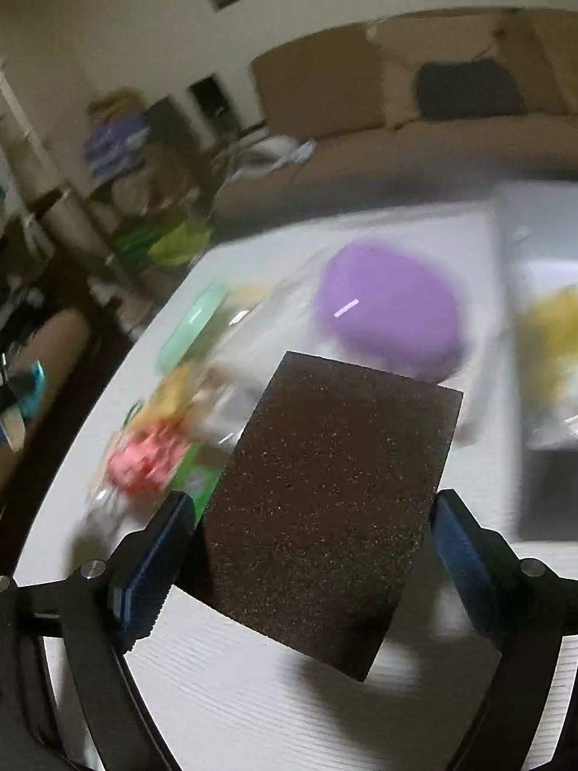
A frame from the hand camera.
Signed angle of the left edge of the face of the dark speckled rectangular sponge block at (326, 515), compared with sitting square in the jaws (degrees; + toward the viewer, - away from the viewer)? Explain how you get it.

Normal (right, down, forward): x=-0.19, y=-0.52, z=-0.84
Line between the fingertips: x=1.00, y=0.00, z=-0.06
Result: -8

